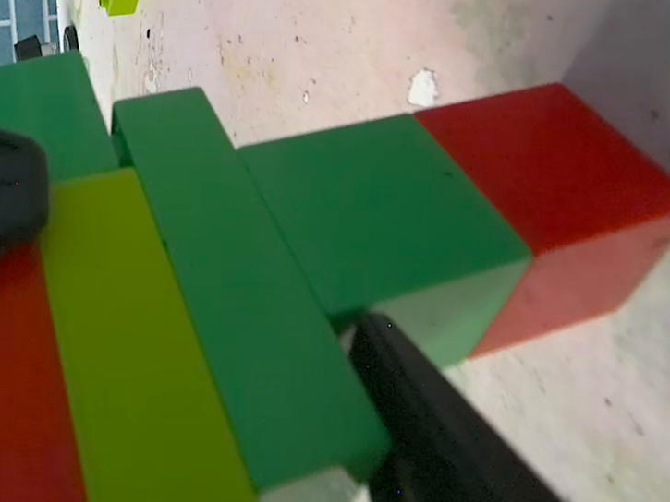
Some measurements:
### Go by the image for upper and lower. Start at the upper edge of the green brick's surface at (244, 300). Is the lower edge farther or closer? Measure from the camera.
closer

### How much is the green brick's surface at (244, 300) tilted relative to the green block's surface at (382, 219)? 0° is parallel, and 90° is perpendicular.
1 degree

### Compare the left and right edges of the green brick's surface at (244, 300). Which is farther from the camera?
right

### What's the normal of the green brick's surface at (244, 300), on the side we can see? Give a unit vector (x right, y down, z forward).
[0.29, -0.57, -0.77]

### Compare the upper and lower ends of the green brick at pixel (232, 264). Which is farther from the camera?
upper

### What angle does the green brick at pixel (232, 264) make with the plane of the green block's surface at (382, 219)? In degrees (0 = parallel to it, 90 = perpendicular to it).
0 degrees

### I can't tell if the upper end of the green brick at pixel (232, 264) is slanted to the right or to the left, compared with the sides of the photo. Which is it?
left

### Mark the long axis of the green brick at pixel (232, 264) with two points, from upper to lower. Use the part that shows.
(151, 84) and (336, 496)

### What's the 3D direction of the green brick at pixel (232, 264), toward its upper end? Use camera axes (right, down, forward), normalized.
[-0.47, -0.78, 0.40]

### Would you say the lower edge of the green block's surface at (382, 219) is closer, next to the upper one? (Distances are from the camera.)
yes

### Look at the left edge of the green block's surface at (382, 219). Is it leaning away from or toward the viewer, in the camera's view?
toward

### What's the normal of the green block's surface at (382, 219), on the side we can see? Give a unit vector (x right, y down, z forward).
[0.30, -0.57, -0.76]

